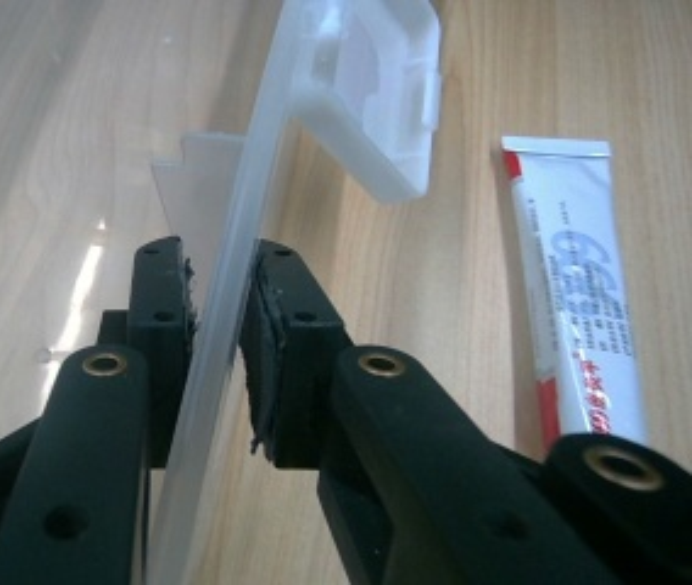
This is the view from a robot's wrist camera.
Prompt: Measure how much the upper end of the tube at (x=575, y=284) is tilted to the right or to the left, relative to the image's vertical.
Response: to the left by 6°

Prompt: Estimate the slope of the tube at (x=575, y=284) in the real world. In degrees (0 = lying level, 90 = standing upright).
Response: 5°

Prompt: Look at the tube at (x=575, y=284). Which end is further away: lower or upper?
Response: the upper end

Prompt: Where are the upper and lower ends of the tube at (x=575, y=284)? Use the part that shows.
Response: (x=558, y=123) and (x=593, y=449)

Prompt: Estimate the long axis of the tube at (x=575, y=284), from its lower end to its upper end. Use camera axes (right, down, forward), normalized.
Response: x=0.11, y=-0.84, z=0.54

